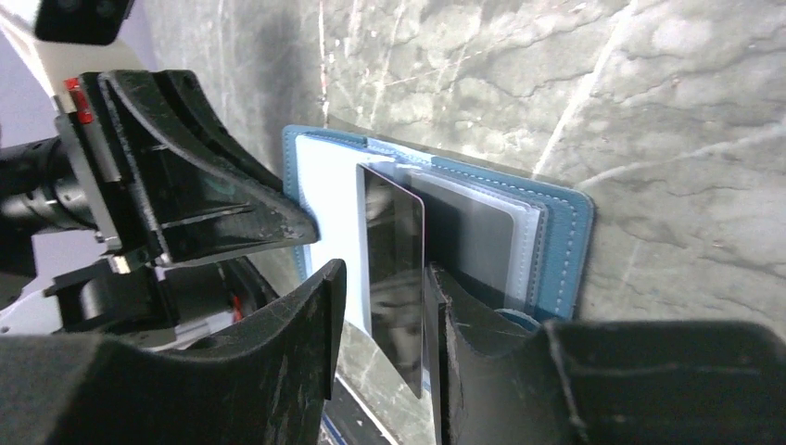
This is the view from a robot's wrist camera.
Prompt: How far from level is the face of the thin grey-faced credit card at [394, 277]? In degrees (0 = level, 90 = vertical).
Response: 1°

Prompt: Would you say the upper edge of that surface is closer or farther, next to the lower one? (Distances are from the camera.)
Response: Closer

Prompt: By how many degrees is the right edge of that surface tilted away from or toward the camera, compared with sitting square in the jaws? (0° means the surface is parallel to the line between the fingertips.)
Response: Toward by 52°

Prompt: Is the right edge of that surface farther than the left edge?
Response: No

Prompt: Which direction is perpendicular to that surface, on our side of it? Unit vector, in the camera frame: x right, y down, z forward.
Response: x=-0.80, y=0.22, z=-0.56

